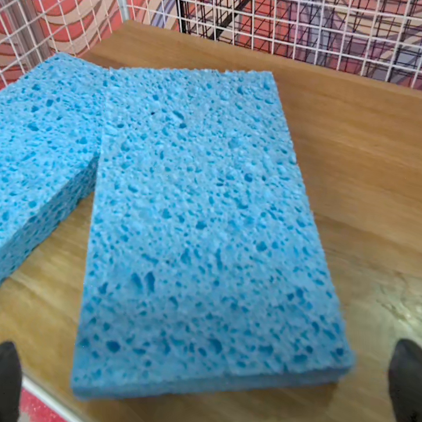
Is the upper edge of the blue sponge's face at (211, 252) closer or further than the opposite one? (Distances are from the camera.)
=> Further
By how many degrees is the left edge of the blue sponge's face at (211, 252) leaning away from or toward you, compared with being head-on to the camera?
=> Toward me by 4 degrees
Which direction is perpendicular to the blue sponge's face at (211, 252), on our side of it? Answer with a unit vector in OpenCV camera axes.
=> [0.06, -0.56, -0.83]
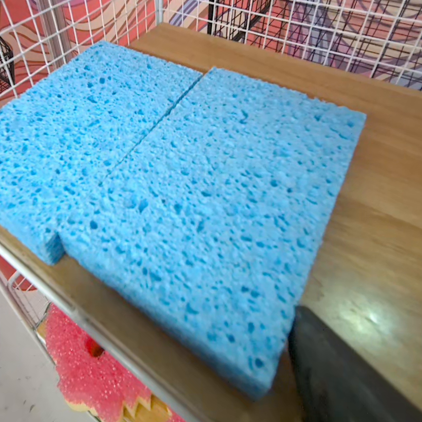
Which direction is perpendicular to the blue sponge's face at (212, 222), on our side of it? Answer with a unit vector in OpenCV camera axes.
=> [0.10, -0.61, -0.79]
